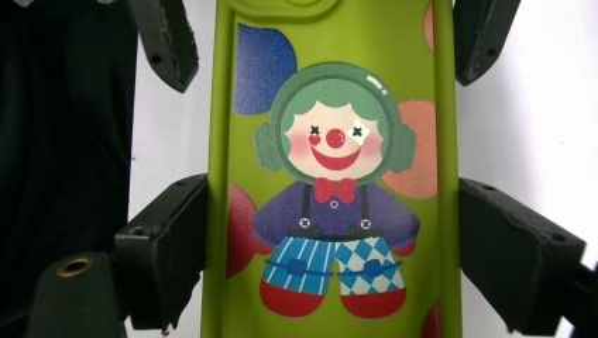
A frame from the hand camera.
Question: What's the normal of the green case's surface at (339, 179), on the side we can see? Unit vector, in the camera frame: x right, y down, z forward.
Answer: [0.01, -0.12, -0.99]

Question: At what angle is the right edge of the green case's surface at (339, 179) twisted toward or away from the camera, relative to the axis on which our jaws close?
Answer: 0°

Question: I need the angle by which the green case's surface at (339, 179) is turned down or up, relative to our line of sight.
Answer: 5° up

